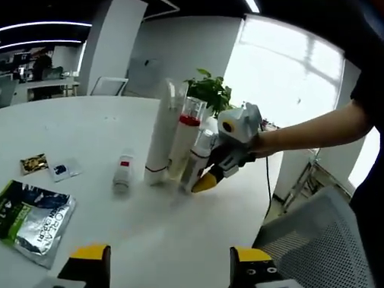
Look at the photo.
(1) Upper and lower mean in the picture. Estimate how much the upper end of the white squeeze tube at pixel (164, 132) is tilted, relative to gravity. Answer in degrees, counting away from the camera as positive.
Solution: 1
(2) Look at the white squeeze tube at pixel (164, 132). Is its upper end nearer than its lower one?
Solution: yes
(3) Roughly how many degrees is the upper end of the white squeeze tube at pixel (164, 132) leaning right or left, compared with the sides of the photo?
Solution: right by 13 degrees
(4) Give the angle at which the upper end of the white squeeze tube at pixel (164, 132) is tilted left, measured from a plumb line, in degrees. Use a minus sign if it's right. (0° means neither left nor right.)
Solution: 2
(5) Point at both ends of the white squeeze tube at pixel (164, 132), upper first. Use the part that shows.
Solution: (177, 80) and (152, 185)
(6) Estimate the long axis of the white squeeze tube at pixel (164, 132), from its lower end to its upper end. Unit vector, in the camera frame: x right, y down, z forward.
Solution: [0.29, -0.91, -0.31]
